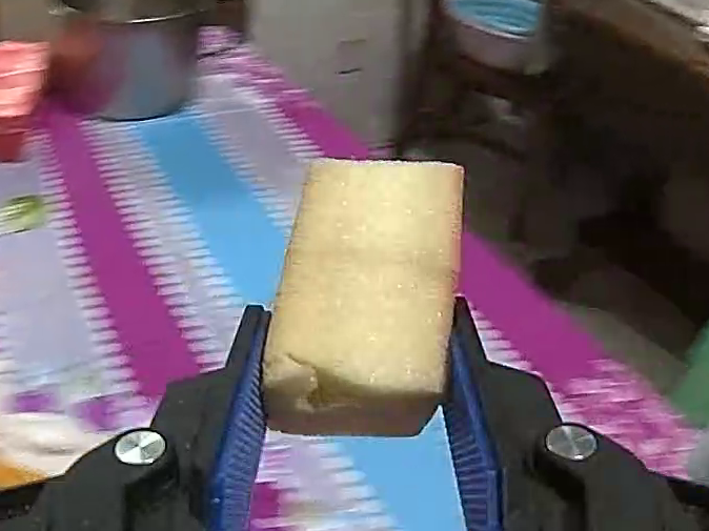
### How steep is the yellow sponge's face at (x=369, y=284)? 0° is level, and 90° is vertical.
20°

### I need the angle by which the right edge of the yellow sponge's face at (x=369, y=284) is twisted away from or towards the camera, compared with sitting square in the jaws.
Away from the camera by 3°

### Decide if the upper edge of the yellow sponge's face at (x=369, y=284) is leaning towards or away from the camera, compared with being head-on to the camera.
Away from the camera

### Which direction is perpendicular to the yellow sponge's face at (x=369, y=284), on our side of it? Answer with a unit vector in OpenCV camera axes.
[0.06, -0.50, -0.86]

